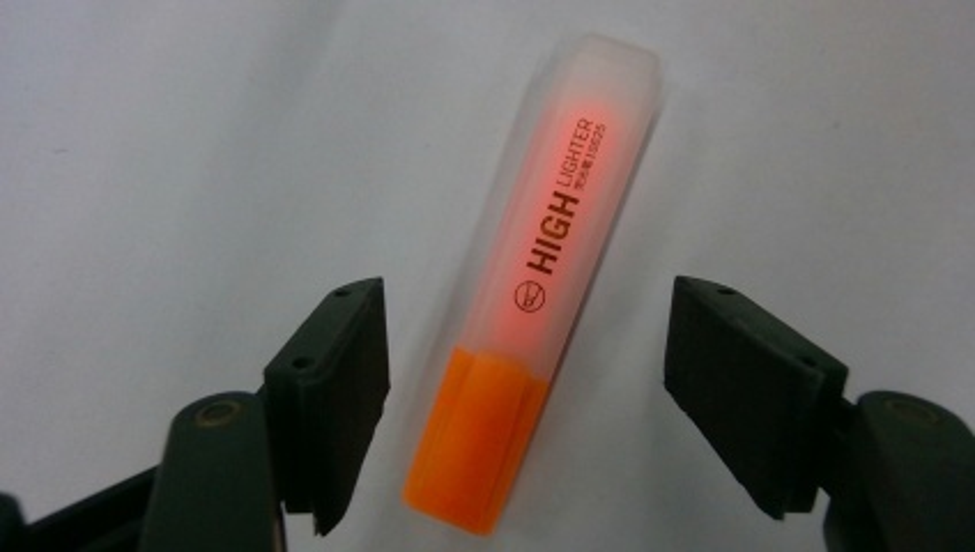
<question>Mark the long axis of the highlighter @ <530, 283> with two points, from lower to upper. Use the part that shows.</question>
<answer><446, 522> and <614, 41></answer>
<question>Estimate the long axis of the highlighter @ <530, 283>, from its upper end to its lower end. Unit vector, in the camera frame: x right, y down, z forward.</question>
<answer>[-0.33, 0.94, -0.01]</answer>
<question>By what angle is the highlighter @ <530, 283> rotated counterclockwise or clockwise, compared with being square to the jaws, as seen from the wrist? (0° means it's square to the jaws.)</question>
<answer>CW by 20 degrees</answer>
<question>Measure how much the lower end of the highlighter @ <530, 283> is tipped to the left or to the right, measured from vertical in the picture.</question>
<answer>Left by 19 degrees</answer>
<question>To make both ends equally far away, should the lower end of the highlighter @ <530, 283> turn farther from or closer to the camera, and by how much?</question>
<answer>Turn it farther from the camera by 1 degree</answer>
